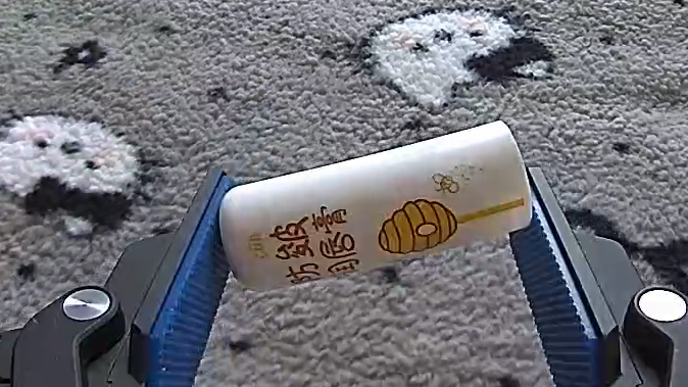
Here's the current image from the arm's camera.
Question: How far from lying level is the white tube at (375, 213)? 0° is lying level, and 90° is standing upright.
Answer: 9°

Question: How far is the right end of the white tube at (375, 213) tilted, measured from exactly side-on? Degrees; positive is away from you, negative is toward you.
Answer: -2

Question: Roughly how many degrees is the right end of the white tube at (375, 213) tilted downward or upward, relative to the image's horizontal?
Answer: 15° up

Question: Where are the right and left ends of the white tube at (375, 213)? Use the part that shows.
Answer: (525, 169) and (224, 249)

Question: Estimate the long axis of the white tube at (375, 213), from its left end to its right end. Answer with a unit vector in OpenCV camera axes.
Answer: x=0.96, y=-0.25, z=-0.07

